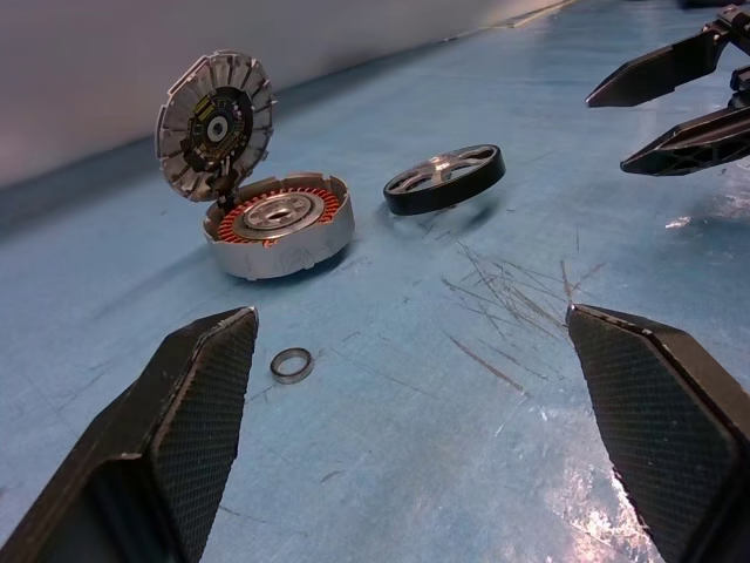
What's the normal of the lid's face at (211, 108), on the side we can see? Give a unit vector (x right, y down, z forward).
(0.69, 0.42, -0.59)
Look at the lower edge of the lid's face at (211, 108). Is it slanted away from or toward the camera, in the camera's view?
Away from the camera.
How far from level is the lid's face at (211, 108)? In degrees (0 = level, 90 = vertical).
84°.
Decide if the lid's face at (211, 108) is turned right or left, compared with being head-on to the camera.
Right.
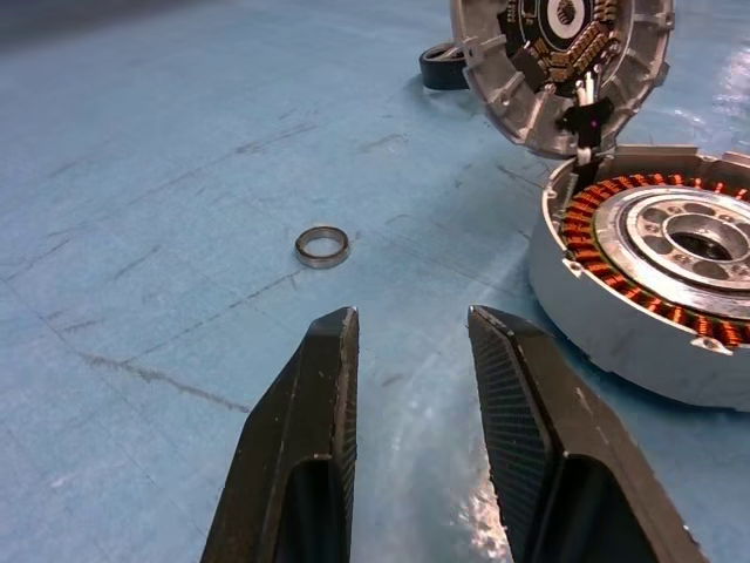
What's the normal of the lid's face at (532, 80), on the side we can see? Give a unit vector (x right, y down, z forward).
(0.37, 0.09, -0.92)
